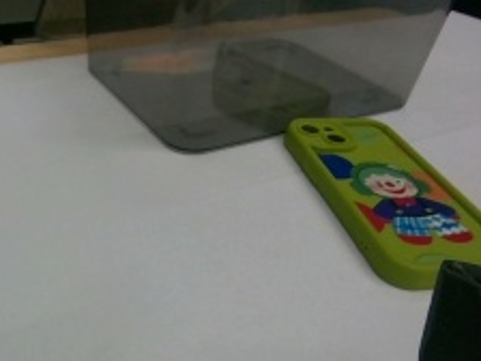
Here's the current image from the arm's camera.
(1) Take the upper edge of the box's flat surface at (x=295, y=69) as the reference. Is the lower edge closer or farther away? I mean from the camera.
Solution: Farther away.
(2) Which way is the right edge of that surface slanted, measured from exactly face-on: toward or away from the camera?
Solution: Away.
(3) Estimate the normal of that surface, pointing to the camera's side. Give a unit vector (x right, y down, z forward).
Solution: x=0.58, y=0.53, z=-0.62
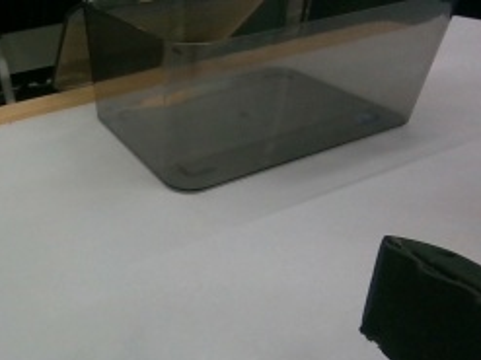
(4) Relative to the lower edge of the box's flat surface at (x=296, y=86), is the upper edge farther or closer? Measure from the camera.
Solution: Closer.
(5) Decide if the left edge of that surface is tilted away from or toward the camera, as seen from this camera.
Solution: Toward.
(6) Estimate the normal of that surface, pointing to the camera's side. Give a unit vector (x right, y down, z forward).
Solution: x=0.59, y=0.49, z=-0.65
